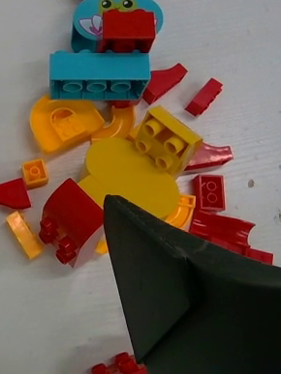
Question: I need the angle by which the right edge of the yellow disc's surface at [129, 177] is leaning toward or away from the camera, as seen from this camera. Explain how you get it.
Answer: Normal (right, down, forward): x=0.25, y=-0.48, z=-0.84
Result: Away by 15 degrees

